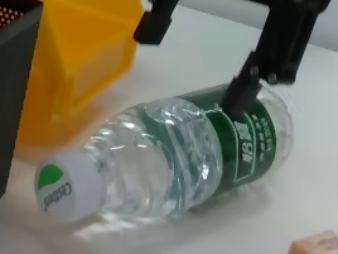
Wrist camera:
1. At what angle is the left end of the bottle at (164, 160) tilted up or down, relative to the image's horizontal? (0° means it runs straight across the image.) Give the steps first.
Ends: left (36, 191); right (294, 129)
Result: 13 degrees down
